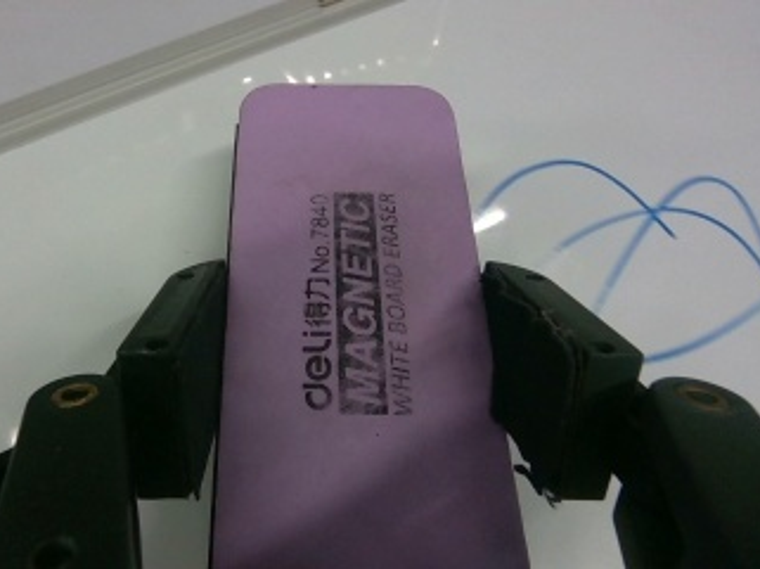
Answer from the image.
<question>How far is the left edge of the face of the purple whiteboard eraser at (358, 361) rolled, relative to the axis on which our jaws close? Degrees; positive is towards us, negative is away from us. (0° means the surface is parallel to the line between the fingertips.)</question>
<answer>2</answer>
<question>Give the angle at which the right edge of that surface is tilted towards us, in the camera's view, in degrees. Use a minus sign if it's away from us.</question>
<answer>-7</answer>
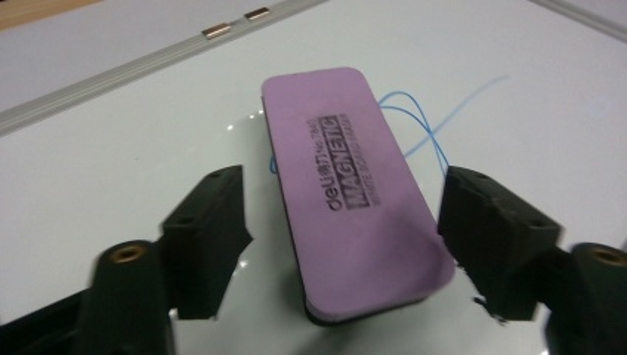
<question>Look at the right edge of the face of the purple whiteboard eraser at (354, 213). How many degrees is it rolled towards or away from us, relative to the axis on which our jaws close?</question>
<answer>3 deg away</answer>
